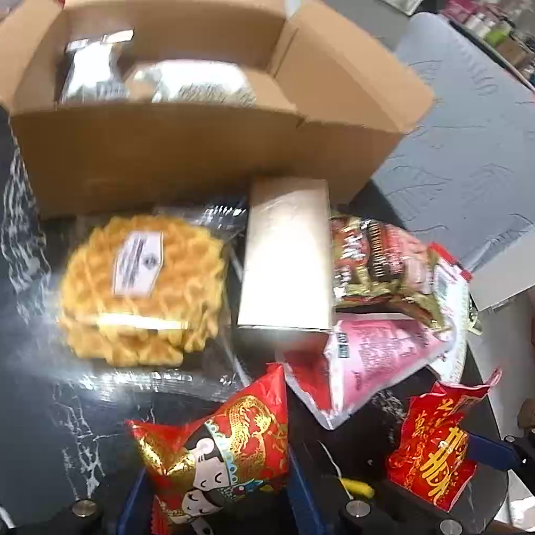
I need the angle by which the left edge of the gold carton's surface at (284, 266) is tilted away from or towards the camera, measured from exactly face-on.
3 degrees towards
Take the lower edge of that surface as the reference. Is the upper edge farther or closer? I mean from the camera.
farther
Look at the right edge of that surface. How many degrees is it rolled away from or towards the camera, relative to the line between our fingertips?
9 degrees towards
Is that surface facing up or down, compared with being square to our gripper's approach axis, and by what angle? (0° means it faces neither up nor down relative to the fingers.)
32 degrees up
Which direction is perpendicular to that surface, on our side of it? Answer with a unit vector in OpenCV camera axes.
(0.00, -0.54, -0.84)
